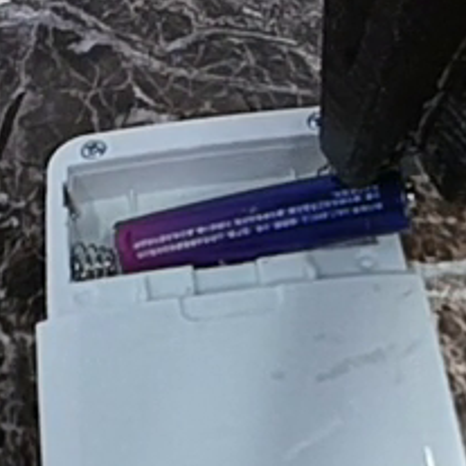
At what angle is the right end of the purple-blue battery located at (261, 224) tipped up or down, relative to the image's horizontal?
up by 10°
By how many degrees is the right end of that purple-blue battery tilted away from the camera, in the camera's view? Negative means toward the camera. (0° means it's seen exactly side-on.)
-8
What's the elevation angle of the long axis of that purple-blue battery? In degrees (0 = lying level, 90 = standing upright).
12°
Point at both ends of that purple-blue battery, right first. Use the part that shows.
(408, 202) and (116, 252)
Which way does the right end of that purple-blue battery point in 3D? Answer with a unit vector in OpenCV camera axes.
[0.97, -0.17, -0.17]
